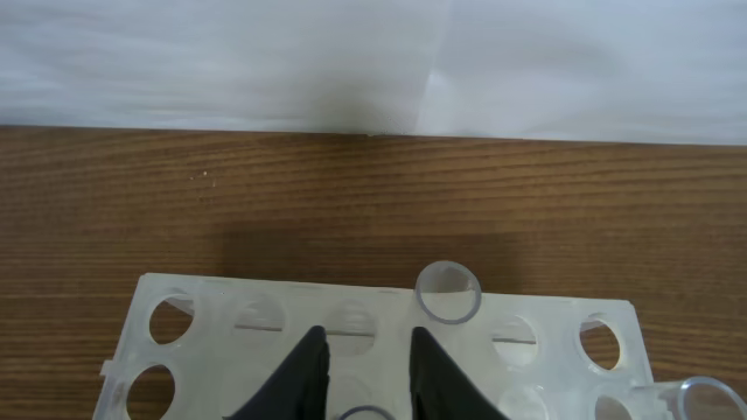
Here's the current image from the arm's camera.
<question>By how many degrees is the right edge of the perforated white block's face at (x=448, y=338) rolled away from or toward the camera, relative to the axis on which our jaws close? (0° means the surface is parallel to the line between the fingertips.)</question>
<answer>away by 1°</answer>
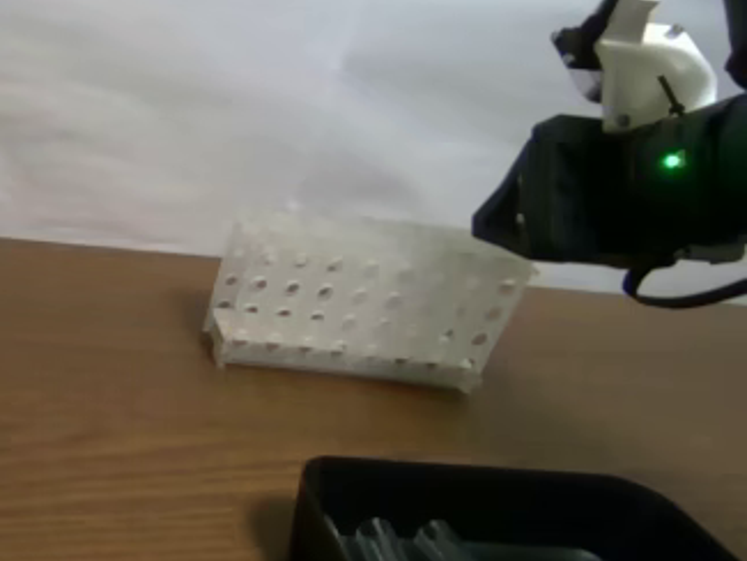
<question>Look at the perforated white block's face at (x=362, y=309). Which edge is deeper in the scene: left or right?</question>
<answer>right</answer>
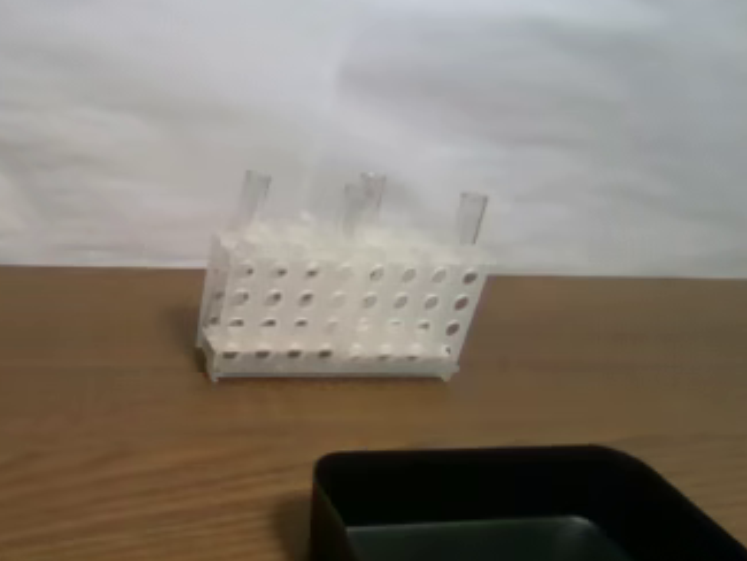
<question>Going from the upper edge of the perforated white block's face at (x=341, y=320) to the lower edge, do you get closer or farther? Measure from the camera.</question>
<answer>farther</answer>
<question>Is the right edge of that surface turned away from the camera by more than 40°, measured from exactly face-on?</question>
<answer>no</answer>
